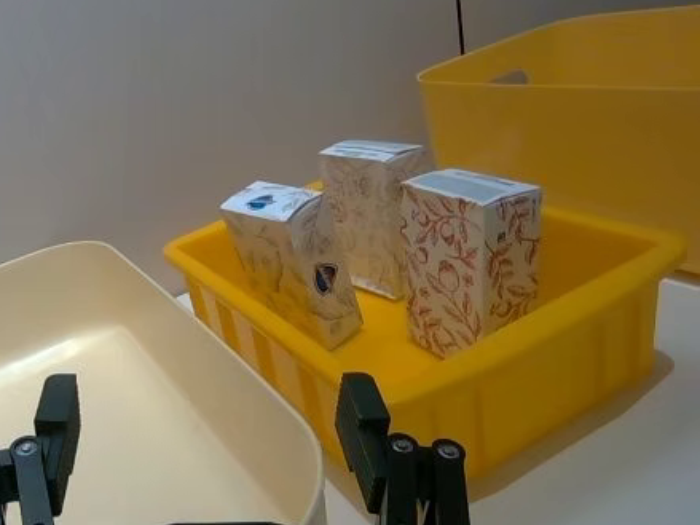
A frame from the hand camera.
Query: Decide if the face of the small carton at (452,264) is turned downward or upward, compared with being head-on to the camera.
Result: down
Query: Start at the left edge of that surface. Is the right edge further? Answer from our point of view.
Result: no
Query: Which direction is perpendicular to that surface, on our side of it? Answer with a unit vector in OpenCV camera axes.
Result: [-0.81, 0.29, -0.51]
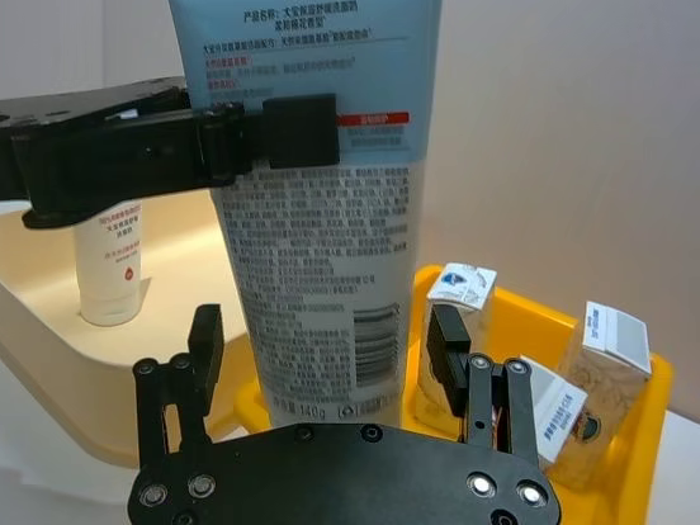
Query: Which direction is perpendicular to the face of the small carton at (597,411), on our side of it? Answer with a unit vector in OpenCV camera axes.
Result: [-0.47, 0.33, -0.82]
